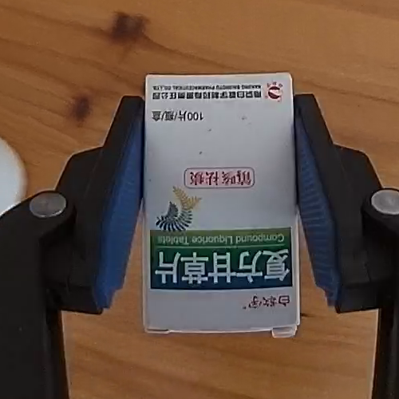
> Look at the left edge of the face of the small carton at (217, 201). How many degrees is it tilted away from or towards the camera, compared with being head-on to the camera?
3° towards.
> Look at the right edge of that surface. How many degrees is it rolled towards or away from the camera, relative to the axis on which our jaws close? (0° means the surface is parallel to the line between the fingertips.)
3° away.
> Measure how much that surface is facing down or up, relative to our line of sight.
3° up.
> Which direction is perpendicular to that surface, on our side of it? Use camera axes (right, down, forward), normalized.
x=0.02, y=-0.05, z=-1.00
